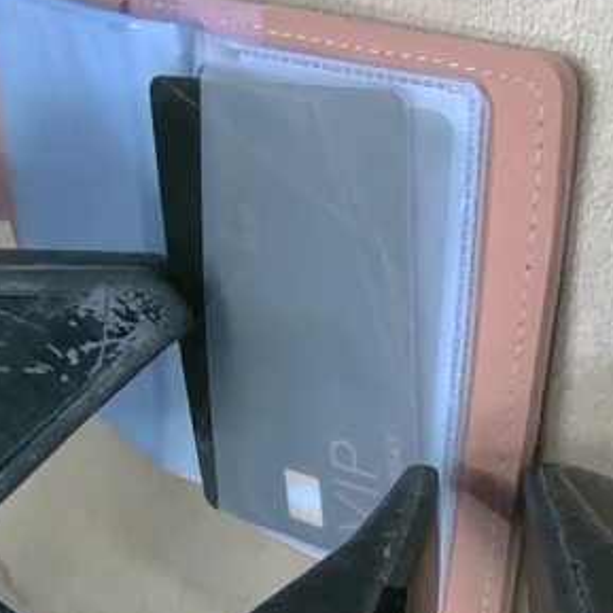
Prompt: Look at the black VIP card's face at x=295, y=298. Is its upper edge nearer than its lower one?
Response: Yes.

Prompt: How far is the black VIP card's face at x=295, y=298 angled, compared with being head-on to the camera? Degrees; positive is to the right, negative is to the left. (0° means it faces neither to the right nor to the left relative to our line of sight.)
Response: -43

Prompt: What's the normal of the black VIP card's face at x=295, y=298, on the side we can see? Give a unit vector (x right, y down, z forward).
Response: (-0.65, 0.27, -0.71)

